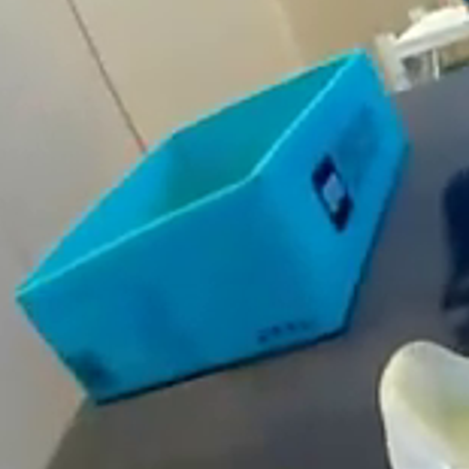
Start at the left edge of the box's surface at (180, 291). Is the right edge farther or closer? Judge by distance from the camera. closer
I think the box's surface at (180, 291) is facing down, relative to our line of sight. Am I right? yes
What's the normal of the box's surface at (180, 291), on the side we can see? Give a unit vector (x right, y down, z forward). x=-0.33, y=0.52, z=-0.78
